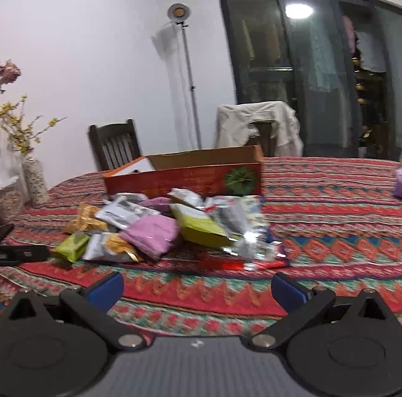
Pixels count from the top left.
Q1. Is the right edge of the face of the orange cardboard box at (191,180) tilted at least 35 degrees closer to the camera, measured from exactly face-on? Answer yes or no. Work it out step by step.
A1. Normal (right, down, forward): x=-0.19, y=0.37, z=-0.91
Result: No.

